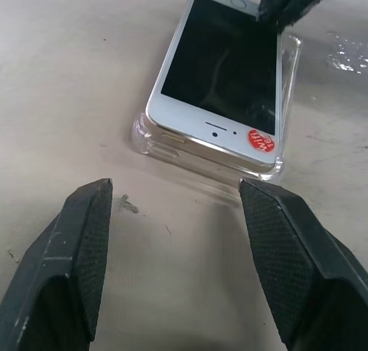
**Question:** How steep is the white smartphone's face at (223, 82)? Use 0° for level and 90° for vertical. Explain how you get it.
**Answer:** Normal (right, down, forward): [0.24, -0.49, -0.84]
Up: [0.20, -0.57, -0.80]
Result: 6 deg

